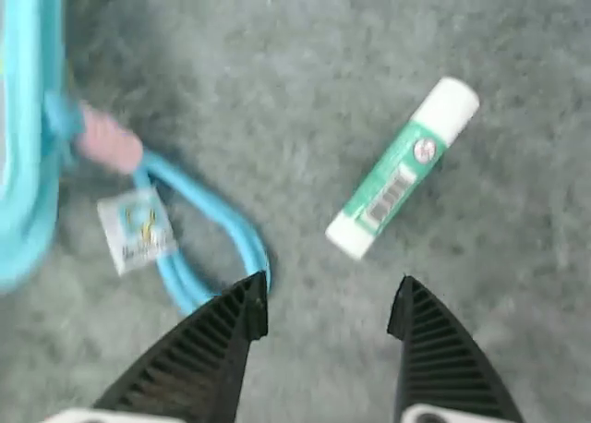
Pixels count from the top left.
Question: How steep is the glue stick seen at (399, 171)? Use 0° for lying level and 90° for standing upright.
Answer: 0 degrees.

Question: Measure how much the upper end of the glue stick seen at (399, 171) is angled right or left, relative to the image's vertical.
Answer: Right by 36 degrees.

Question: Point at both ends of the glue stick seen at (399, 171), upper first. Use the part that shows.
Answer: (464, 83) and (342, 250)

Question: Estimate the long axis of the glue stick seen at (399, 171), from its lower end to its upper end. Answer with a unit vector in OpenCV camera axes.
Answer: (0.58, -0.81, -0.04)

